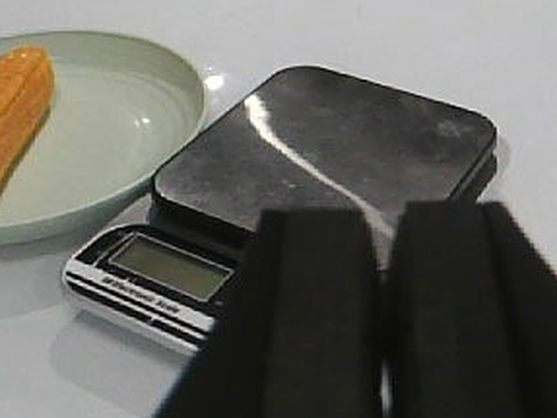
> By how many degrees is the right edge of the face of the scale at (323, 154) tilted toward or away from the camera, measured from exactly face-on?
1° toward the camera
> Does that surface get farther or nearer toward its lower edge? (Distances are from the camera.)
nearer
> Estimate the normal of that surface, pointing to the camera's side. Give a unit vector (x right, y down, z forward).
(-0.04, -0.78, -0.63)
